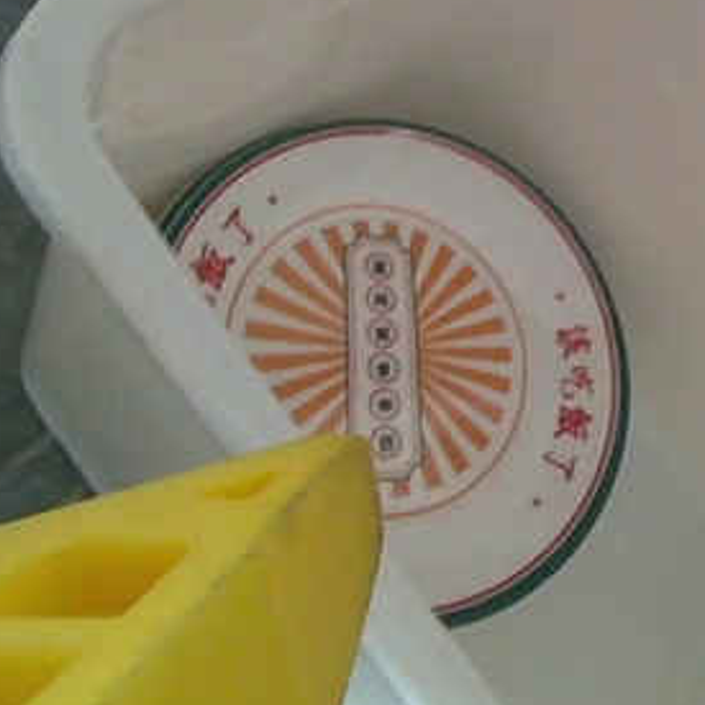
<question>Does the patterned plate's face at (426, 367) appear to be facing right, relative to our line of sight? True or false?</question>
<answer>true</answer>
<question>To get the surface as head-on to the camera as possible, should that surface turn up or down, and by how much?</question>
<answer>turn it down by 18 degrees</answer>
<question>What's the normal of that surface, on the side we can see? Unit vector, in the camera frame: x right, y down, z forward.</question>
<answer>[0.33, -0.29, -0.90]</answer>
